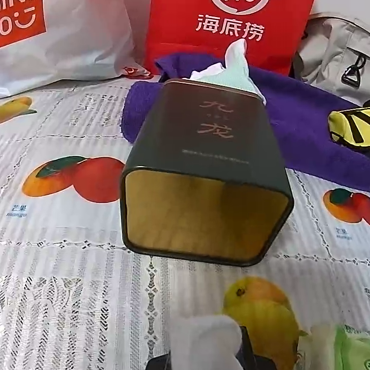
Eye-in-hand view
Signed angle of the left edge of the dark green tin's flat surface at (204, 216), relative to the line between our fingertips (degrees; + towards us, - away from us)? -1
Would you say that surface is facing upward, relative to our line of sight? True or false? false
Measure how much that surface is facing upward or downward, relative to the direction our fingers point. down by 42°
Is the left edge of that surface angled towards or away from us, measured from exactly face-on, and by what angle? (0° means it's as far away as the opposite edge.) away by 2°
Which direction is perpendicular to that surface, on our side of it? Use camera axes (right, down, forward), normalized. [-0.08, 0.65, -0.76]
